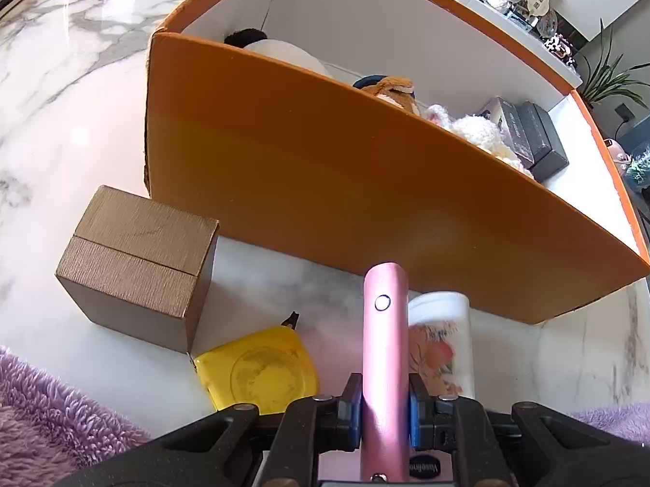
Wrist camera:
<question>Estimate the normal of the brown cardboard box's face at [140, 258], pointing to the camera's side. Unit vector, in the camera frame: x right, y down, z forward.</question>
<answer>(0.32, -0.48, -0.81)</answer>
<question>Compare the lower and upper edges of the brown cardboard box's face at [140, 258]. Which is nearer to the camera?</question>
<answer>Lower</answer>
